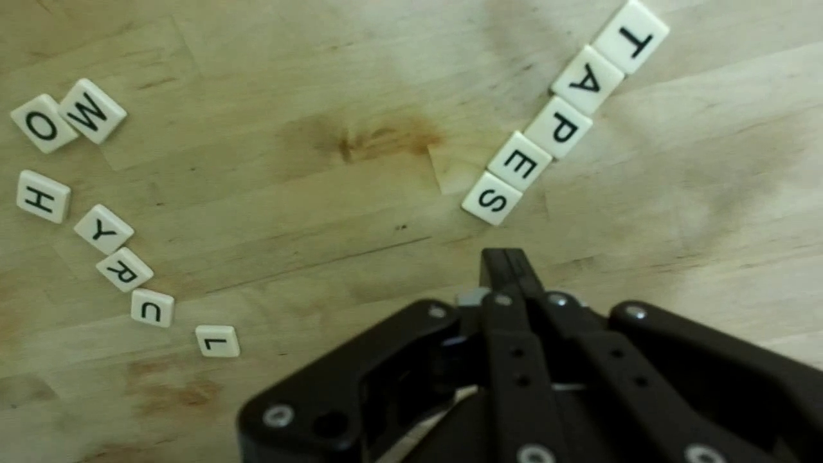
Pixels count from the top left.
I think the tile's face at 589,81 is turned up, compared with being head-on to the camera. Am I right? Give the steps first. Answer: Normal (right, down, forward): [-0.05, 0.47, -0.88]
Result: No
